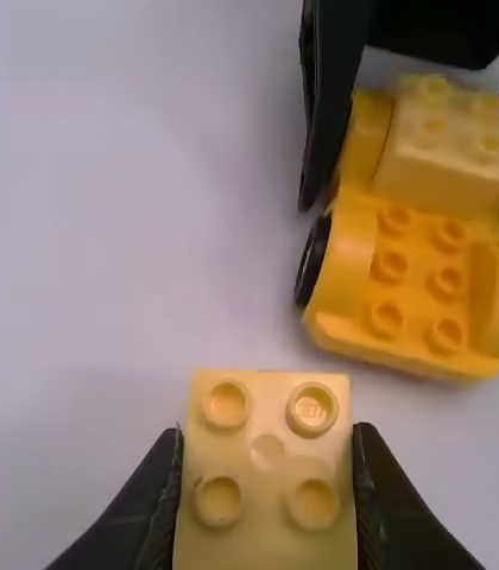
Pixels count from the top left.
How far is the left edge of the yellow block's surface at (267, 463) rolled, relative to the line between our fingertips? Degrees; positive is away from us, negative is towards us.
0

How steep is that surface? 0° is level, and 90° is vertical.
10 deg

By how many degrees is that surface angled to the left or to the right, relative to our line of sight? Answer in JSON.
{"direction": "right", "degrees": 2}

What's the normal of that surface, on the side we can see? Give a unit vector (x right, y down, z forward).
(-0.01, -0.38, -0.92)

